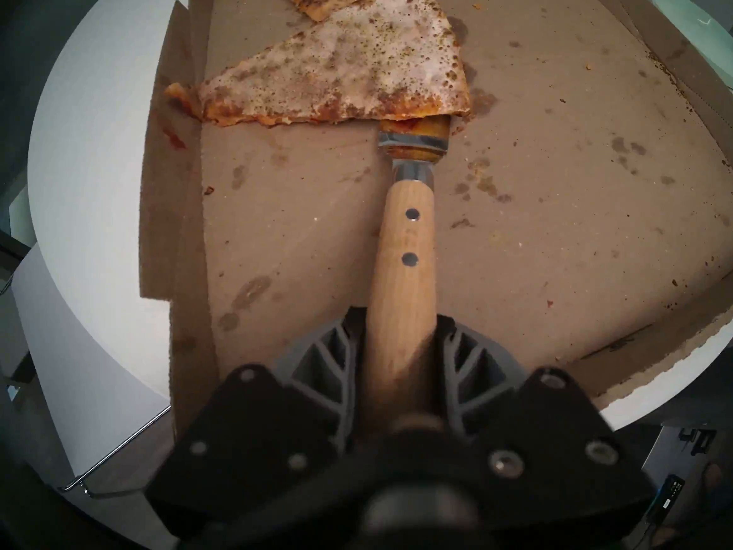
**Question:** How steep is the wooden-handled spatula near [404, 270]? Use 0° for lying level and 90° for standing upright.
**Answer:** 19°.

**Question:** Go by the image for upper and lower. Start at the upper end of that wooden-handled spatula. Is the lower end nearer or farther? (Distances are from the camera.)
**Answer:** Nearer.

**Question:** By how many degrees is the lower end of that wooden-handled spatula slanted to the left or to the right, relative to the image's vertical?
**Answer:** Left by 4°.

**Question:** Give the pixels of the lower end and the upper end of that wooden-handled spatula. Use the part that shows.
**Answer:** [392, 438] and [415, 112]

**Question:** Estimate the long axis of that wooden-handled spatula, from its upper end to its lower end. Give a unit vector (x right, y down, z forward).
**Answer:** x=-0.13, y=0.83, z=-0.54

